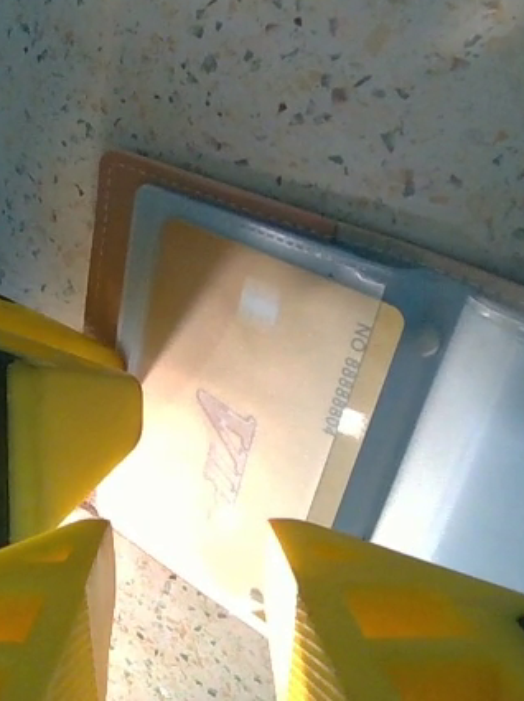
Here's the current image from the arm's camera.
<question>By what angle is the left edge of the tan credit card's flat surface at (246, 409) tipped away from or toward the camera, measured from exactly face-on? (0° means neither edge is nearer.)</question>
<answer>34° away</answer>
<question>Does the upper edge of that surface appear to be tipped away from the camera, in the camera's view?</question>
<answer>no</answer>
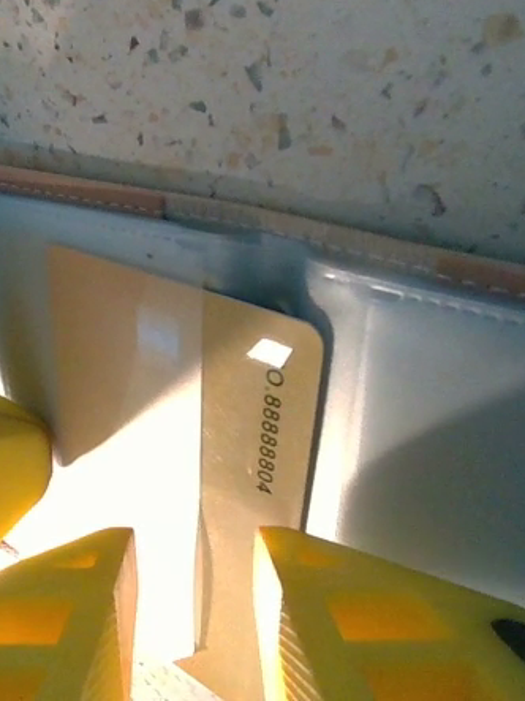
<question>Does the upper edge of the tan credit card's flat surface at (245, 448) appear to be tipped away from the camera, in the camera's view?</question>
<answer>no</answer>
